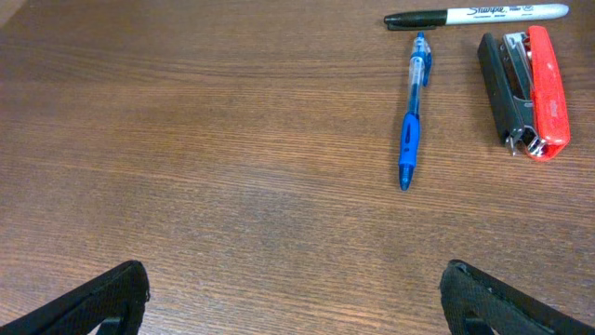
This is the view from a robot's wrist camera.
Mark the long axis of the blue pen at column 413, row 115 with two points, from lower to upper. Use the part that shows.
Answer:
column 403, row 190 and column 423, row 32
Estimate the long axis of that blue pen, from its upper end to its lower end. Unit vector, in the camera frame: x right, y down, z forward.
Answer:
(-0.28, 0.85, -0.45)
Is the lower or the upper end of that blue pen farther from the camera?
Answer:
The upper end
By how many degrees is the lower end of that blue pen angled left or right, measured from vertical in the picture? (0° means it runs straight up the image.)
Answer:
7° left
